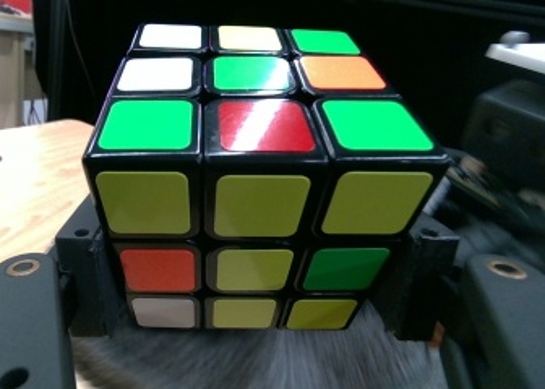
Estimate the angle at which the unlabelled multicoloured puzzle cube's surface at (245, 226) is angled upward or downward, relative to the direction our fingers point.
downward by 23°
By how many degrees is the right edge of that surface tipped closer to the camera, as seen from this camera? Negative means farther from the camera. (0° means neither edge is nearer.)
-6
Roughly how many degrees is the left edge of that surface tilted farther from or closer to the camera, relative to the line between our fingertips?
farther from the camera by 1°
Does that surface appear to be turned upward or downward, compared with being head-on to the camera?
downward
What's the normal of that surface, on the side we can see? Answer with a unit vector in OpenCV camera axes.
[0.13, 0.65, -0.75]
